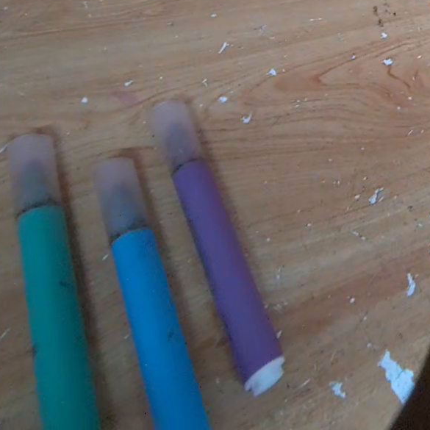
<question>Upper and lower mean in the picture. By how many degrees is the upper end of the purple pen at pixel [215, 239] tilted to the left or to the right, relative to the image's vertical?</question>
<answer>20 degrees left.</answer>
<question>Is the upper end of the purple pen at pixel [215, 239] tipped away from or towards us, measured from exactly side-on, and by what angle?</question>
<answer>22 degrees away.</answer>
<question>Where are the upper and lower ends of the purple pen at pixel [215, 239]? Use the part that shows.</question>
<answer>[166, 101] and [268, 388]</answer>
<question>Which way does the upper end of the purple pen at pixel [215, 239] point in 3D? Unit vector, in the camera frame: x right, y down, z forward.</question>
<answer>[-0.38, -0.84, 0.39]</answer>
